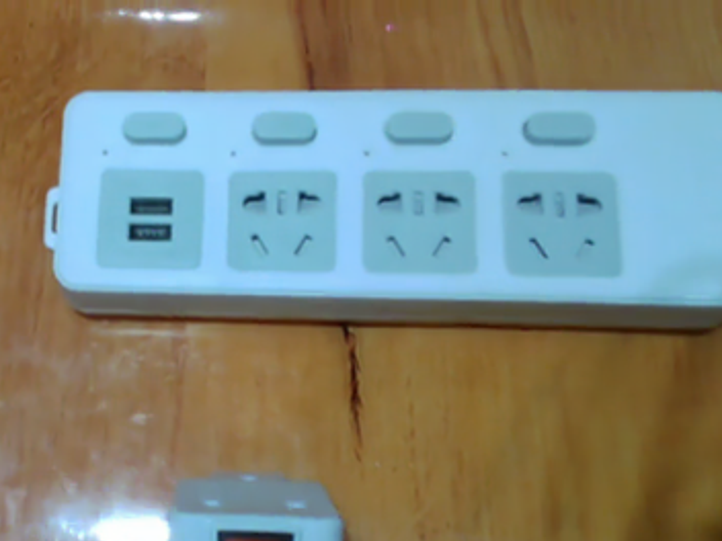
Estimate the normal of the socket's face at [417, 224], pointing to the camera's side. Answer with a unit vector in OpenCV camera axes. (0.12, -0.29, -0.95)
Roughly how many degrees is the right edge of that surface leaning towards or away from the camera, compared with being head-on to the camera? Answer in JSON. {"direction": "away", "degrees": 10}
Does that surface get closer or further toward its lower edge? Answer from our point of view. closer
